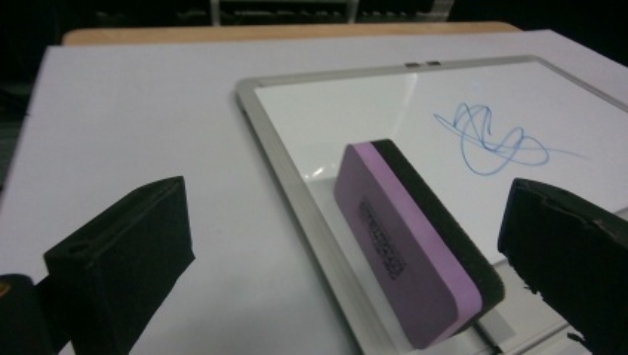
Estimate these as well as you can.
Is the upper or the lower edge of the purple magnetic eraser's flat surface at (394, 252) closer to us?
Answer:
upper
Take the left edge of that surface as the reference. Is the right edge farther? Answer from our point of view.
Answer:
nope
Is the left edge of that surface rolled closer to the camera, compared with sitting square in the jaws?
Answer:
nope
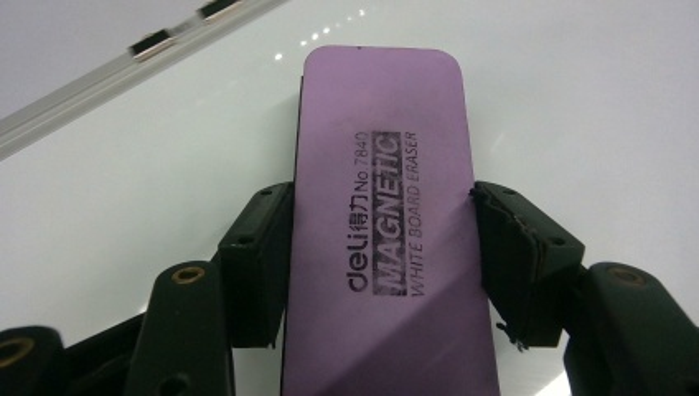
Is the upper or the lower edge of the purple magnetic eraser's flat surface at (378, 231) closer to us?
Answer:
lower
